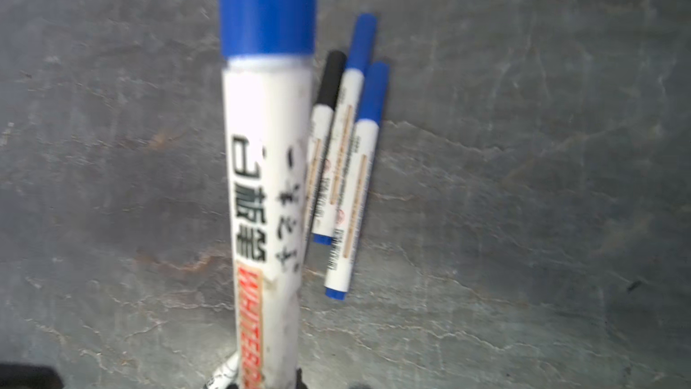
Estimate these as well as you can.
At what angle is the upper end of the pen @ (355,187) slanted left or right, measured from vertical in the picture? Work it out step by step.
Ends: upper (379,62); lower (334,298)
Result: 11 degrees right
